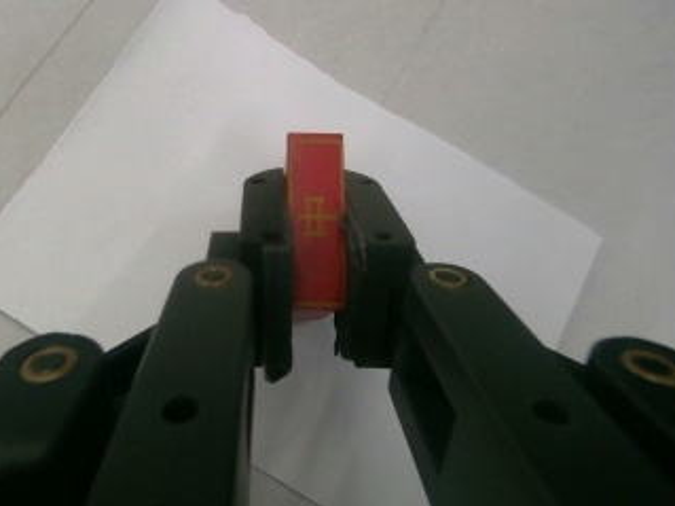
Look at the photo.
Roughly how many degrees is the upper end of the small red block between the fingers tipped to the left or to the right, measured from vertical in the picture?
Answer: 4 degrees to the left
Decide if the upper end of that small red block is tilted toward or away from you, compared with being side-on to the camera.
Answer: away from me
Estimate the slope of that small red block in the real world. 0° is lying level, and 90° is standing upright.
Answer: 4 degrees
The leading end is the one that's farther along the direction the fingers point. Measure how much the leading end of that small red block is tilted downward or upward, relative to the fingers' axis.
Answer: 65 degrees upward
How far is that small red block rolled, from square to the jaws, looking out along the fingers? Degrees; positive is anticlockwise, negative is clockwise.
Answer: 3
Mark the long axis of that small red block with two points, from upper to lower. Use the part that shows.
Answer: (310,131) and (322,312)
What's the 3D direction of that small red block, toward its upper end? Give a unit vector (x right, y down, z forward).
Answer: (-0.07, -0.99, 0.13)
